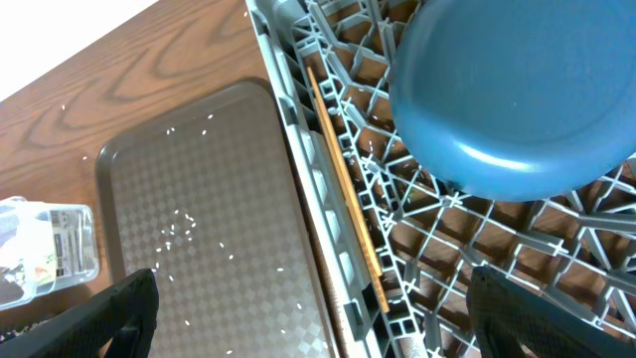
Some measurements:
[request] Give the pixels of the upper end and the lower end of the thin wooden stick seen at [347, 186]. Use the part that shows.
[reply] [307, 67] and [388, 311]
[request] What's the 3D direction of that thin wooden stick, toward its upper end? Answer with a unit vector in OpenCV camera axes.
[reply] [-0.30, -0.94, 0.18]
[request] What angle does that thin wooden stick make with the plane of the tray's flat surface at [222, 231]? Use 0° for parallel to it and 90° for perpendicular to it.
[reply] 1°
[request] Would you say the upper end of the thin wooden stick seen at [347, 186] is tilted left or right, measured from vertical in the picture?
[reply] left
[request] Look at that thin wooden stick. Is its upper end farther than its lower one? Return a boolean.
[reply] true
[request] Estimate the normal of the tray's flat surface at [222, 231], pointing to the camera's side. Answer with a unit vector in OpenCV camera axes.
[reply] [-0.30, -0.07, -0.95]
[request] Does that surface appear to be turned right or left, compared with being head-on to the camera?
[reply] left
